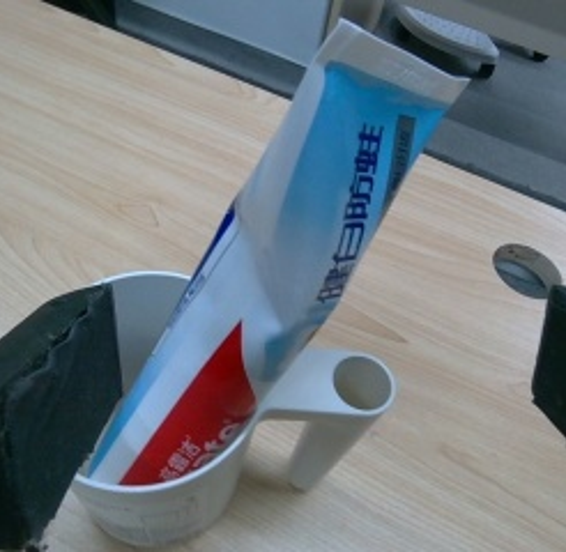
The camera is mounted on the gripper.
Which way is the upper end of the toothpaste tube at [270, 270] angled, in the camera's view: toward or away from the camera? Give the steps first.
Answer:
Ends: upper [413, 46]; lower [126, 496]
Axis, lower to upper (right, down, forward): (0.49, -0.75, -0.45)
Result: toward
